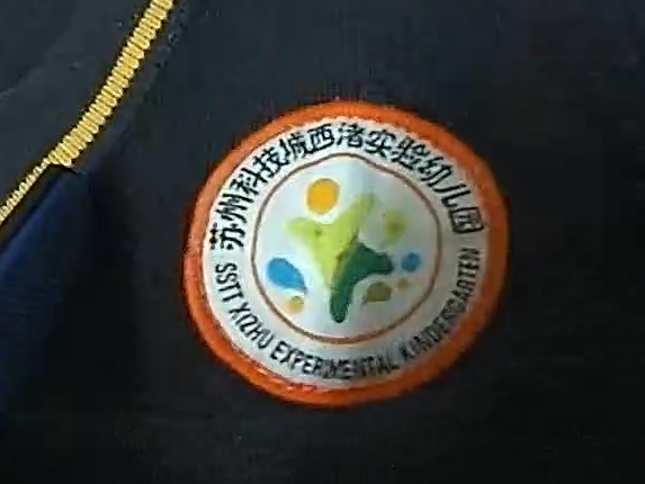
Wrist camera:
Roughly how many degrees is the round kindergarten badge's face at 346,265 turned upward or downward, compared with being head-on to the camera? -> up by 3°
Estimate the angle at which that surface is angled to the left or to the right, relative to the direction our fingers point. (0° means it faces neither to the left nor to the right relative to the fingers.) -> left by 9°
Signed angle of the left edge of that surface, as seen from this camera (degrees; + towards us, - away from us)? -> -8
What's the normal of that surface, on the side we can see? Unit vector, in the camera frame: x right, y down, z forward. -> x=-0.18, y=-0.09, z=-0.98
